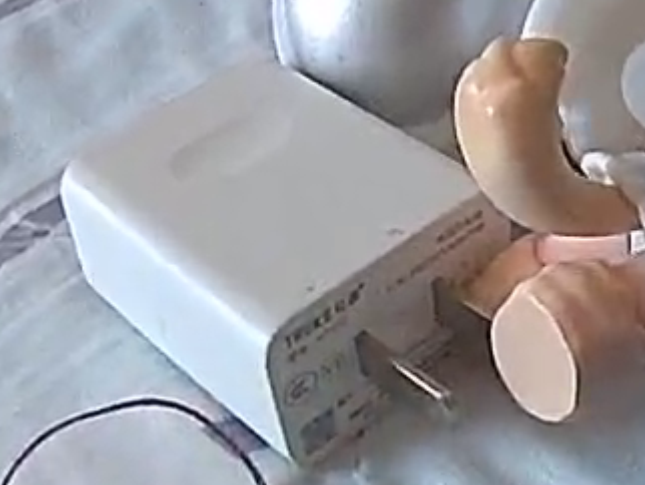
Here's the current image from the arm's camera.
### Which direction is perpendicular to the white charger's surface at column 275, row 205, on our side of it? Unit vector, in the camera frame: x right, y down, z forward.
[-0.13, -0.78, -0.61]

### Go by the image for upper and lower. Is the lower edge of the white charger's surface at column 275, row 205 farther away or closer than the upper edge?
Closer

